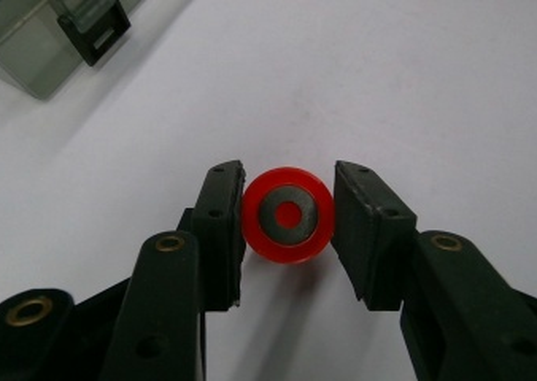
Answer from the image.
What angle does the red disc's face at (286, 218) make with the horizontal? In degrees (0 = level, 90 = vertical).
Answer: 19°
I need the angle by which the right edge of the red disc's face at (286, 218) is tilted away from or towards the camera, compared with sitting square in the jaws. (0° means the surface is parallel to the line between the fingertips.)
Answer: 3° away
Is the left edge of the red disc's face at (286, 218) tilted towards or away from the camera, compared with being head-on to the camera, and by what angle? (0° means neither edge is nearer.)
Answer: 6° towards
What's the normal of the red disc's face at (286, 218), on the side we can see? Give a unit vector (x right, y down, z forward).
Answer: [0.06, -0.06, -1.00]
